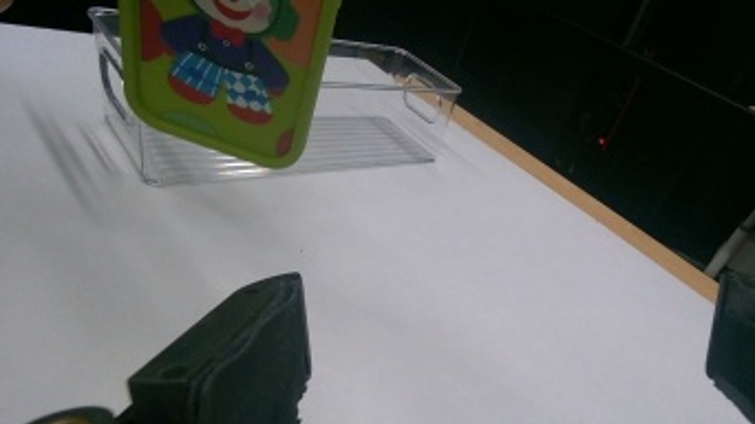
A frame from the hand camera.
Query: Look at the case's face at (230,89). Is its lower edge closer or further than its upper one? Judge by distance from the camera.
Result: further
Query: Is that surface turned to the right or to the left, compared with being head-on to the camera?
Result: left
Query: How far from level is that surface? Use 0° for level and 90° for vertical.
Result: 86 deg
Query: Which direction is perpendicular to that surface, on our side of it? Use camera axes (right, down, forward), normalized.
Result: (-0.08, 0.46, -0.88)
